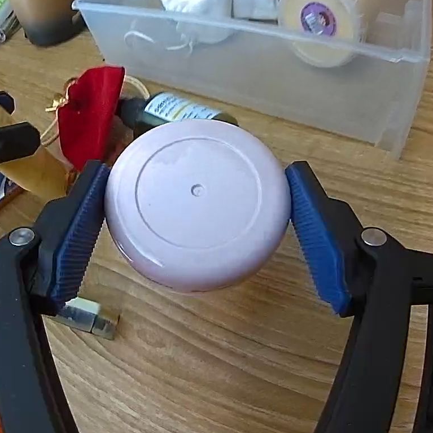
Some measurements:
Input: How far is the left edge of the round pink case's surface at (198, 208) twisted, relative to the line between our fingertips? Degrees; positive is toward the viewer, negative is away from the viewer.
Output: -1
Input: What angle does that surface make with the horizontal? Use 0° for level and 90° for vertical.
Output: 18°
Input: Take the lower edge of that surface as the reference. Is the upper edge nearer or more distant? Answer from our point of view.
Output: more distant
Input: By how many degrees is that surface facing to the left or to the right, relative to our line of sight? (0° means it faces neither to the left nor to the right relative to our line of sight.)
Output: 0°
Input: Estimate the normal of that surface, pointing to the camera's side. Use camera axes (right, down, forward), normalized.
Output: [0.05, -0.22, -0.97]
